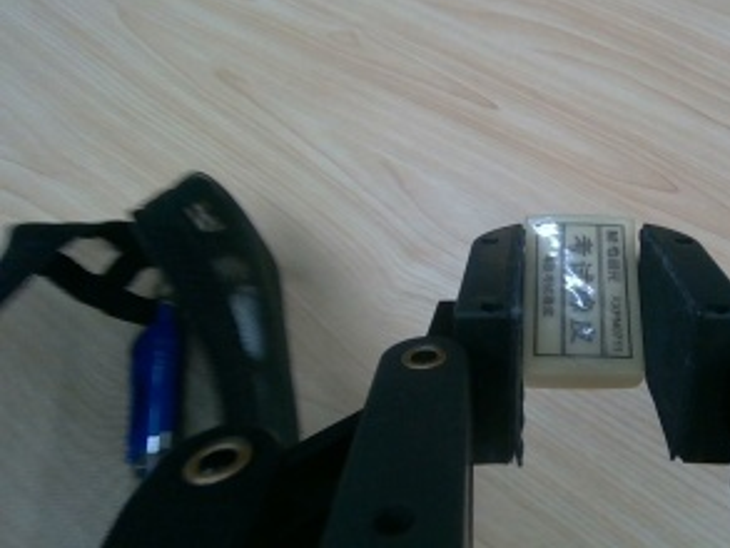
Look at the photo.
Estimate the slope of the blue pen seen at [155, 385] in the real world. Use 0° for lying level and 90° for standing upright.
1°.
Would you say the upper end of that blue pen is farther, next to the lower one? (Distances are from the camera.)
Yes.
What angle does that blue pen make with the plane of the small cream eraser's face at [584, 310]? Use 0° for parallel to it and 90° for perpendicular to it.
3°.
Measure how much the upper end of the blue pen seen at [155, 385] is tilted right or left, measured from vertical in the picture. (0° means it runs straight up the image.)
6° right.
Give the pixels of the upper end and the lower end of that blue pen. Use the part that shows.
[164, 302] and [146, 474]
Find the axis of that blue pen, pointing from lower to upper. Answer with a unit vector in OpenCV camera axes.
x=-0.09, y=-0.87, z=0.49
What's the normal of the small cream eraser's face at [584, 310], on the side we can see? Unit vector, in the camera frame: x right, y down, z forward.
x=-0.27, y=-0.41, z=-0.87
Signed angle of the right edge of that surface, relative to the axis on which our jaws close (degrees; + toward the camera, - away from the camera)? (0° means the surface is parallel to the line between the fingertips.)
1
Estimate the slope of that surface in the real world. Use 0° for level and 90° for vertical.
4°.
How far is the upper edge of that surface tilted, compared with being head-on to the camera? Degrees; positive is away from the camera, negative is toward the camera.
21
